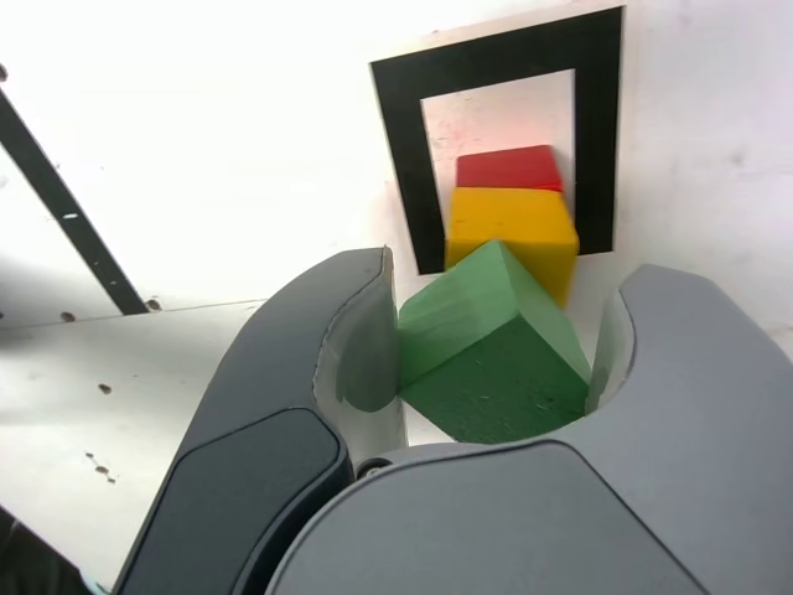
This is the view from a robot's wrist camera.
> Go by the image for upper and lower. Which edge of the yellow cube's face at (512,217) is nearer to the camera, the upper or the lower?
Lower
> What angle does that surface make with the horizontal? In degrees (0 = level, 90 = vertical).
89°
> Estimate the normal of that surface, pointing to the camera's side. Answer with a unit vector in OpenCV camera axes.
(-0.03, -0.81, -0.58)
